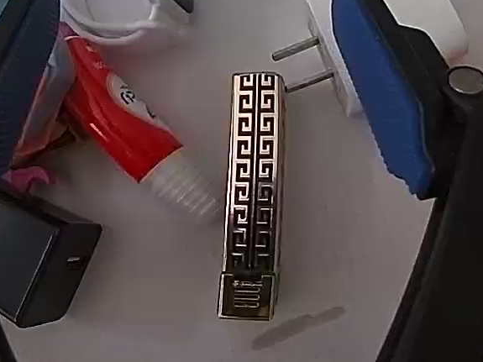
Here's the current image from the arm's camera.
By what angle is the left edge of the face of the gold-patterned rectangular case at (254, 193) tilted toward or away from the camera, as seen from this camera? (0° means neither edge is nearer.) away from the camera by 5°
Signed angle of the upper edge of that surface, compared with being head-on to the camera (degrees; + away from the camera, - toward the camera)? 1
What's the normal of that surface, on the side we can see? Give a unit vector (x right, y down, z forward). x=-0.11, y=-0.04, z=-0.99
